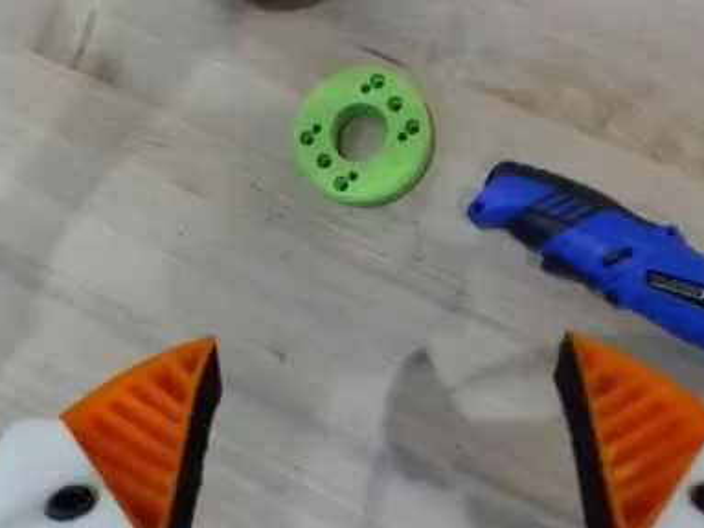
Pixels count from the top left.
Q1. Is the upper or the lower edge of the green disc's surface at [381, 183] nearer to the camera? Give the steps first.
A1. Normal (right, down, forward): x=-0.22, y=-0.11, z=-0.97
Result: the lower edge

